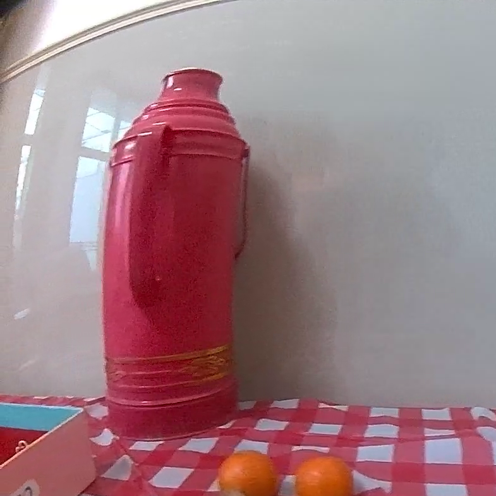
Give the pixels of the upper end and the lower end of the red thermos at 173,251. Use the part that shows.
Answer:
202,68 and 178,437
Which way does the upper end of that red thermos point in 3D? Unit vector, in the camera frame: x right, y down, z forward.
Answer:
x=0.04, y=-1.00, z=0.00
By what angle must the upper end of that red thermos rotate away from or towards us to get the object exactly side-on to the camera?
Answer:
0°
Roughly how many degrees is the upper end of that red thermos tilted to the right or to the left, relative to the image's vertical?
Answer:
4° right
